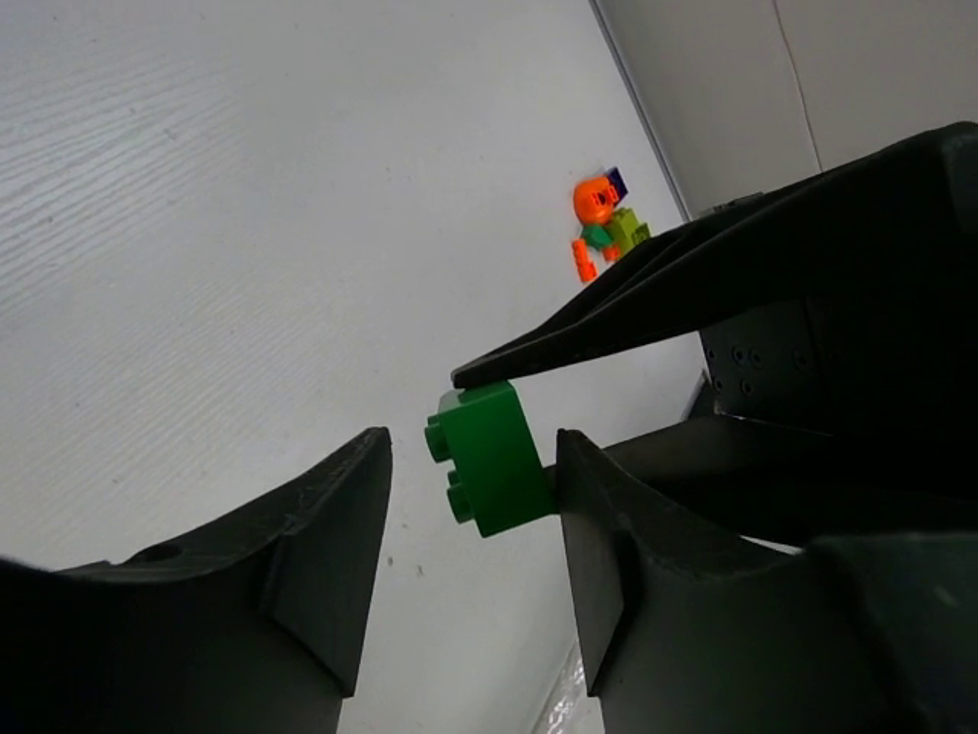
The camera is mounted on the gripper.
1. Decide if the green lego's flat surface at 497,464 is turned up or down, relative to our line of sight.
Down
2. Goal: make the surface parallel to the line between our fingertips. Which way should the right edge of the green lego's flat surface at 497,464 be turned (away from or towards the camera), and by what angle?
Turn it towards the camera by 6 degrees
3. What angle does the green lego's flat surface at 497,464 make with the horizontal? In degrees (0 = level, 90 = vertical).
41 degrees
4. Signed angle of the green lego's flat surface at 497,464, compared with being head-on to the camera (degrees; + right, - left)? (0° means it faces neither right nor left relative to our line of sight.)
7
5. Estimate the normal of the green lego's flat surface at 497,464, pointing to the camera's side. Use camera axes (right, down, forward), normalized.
x=0.10, y=0.08, z=-0.99
